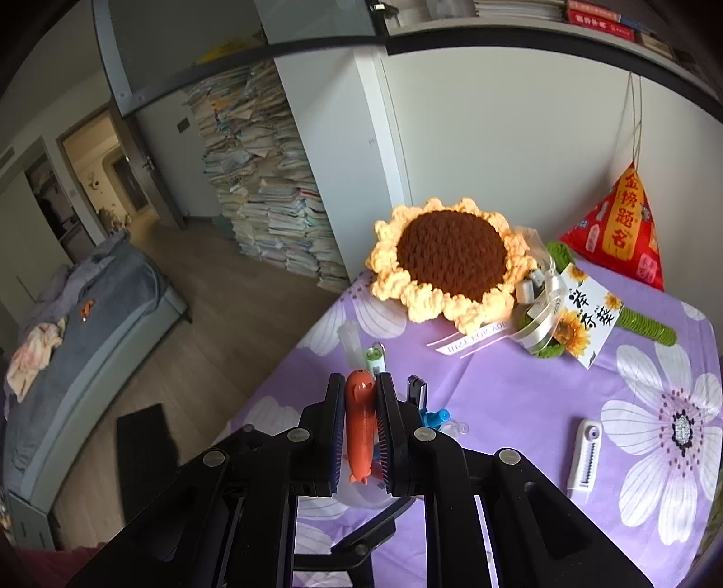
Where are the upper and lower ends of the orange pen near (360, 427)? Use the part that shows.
(361, 370) and (360, 484)

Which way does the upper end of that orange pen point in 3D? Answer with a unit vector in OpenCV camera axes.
[0.01, -0.97, -0.23]

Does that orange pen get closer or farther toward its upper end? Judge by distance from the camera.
Closer.

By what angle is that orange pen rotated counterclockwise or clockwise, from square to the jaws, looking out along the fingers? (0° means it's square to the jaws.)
0°.

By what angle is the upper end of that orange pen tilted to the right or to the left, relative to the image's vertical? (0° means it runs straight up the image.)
Right by 1°.

